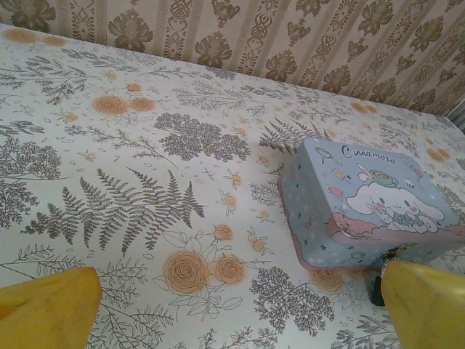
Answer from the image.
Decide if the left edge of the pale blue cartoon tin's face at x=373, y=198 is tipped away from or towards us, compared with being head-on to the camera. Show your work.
Normal (right, down, forward): (0.31, -0.64, -0.71)
Result: Towards
